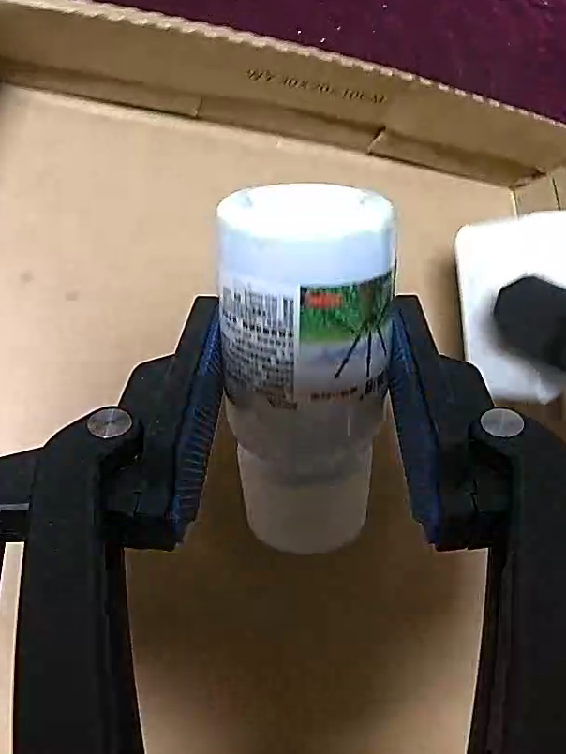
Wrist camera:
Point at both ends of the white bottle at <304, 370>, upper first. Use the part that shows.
<303, 184> and <305, 553>

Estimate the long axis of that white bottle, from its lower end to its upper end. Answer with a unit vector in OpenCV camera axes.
x=-0.02, y=-0.85, z=-0.53

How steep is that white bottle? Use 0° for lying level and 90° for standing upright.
35 deg

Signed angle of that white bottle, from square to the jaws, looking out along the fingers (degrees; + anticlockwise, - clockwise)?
1

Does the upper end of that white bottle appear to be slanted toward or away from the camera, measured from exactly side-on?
Toward the camera

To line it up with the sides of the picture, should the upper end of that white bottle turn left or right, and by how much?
0 deg

